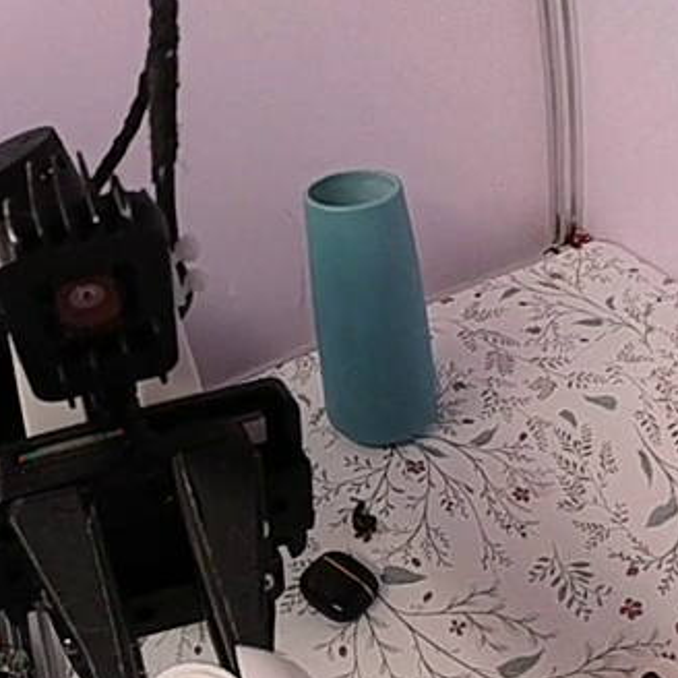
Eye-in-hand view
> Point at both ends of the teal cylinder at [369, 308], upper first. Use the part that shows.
[349, 171] and [385, 445]
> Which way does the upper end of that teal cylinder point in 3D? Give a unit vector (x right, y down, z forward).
[-0.13, -0.84, -0.53]
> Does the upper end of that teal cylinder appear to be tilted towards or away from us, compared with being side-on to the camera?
towards
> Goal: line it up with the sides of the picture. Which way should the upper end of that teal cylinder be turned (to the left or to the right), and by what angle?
turn it right by 8 deg
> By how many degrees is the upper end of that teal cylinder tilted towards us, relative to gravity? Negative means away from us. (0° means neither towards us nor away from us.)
-4
